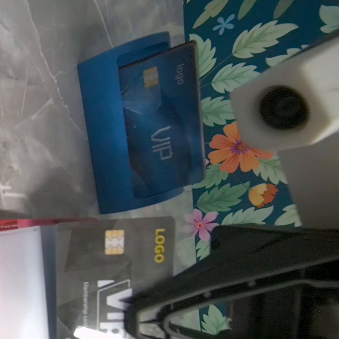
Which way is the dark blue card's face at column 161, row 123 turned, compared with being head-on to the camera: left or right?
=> Right.
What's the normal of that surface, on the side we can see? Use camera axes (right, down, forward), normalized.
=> x=0.42, y=0.03, z=-0.91
